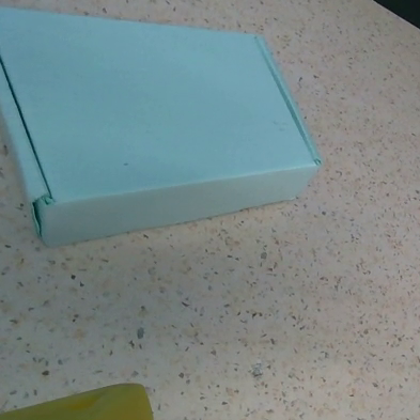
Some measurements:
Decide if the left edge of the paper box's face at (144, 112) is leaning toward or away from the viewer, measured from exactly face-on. toward the viewer
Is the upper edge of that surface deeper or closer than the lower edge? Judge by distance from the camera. deeper
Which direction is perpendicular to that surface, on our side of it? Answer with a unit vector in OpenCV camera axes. [0.28, -0.46, -0.84]
